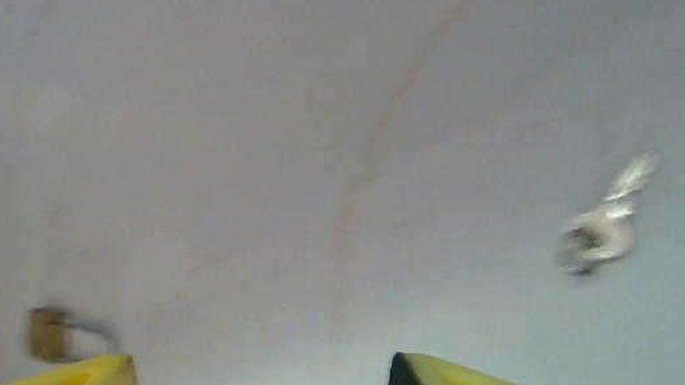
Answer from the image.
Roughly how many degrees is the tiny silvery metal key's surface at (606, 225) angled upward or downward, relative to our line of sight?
0 deg
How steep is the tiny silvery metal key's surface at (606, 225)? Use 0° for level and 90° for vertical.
0 deg
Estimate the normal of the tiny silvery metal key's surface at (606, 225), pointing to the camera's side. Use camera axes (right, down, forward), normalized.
(-0.44, -0.05, -0.90)
